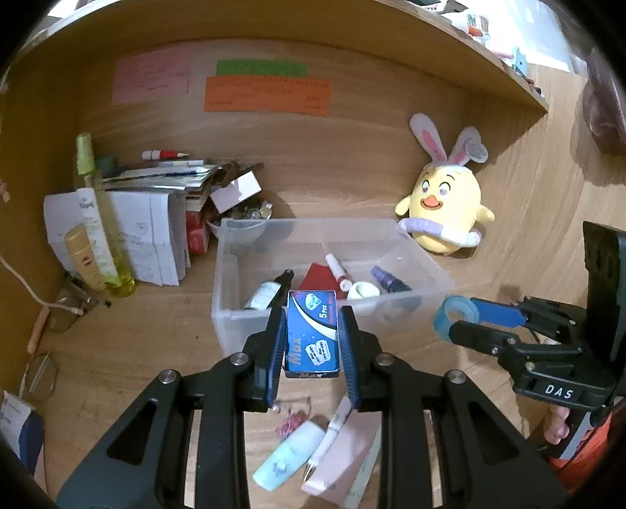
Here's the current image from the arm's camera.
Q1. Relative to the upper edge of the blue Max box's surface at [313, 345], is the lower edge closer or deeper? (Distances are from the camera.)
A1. Closer.

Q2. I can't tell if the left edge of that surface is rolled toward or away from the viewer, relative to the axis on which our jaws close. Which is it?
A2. Away from the viewer.

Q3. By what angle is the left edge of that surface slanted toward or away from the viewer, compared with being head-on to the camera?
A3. 8 degrees away from the viewer.

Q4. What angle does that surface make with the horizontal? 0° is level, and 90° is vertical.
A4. 19 degrees.

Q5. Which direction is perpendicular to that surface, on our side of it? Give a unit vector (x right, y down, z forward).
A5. (-0.14, -0.67, -0.73)

